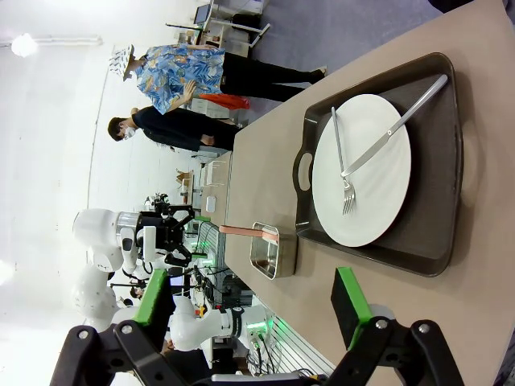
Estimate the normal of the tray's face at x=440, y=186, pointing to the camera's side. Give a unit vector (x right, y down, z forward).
[-0.91, -0.07, -0.41]

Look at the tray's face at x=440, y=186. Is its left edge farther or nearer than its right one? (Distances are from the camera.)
Farther.

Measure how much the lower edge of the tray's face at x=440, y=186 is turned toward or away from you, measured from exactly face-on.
6 degrees toward me.

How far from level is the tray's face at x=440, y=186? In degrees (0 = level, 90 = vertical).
4 degrees.

